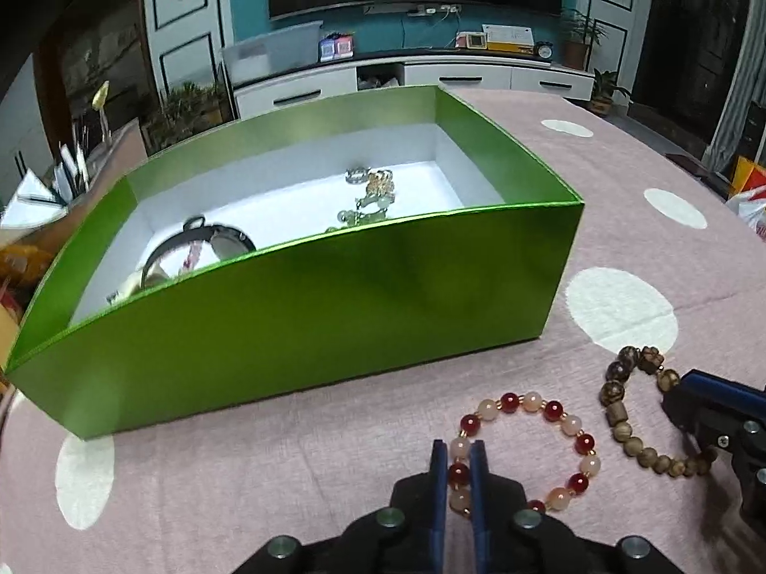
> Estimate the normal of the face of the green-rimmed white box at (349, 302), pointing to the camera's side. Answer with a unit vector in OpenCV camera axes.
x=0.16, y=0.67, z=-0.72
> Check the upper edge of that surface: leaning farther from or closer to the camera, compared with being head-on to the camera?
closer
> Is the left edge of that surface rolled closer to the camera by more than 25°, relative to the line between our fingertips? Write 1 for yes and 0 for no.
0
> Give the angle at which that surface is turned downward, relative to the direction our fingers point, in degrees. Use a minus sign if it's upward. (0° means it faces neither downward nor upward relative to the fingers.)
42
